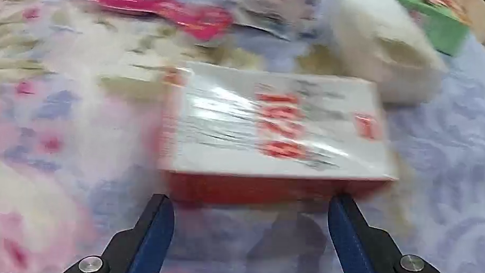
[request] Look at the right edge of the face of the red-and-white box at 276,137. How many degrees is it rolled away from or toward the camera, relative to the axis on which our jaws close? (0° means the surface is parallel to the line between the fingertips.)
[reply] Away from the camera by 8°.
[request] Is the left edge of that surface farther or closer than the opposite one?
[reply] Closer.
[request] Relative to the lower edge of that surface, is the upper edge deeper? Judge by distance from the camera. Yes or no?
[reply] Yes.
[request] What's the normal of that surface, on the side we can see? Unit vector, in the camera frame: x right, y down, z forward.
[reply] [0.13, -0.51, -0.85]
